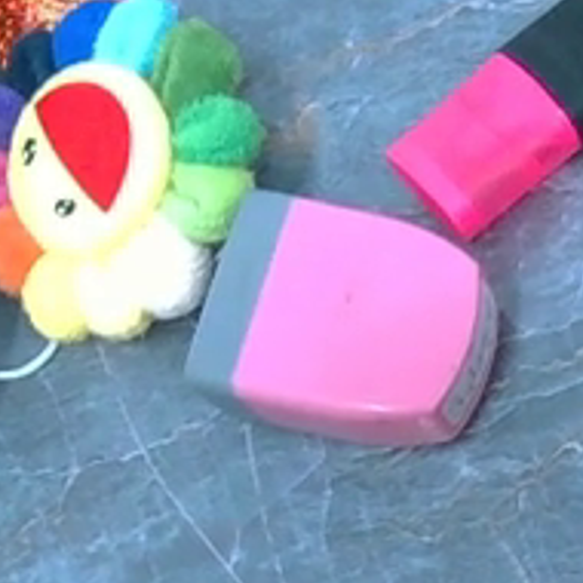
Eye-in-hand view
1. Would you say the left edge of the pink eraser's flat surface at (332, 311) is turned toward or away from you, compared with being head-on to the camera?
Away from me
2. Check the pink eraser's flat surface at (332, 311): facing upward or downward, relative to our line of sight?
Upward
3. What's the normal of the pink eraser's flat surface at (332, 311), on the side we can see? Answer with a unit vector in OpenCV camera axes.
(-0.34, -0.38, -0.86)
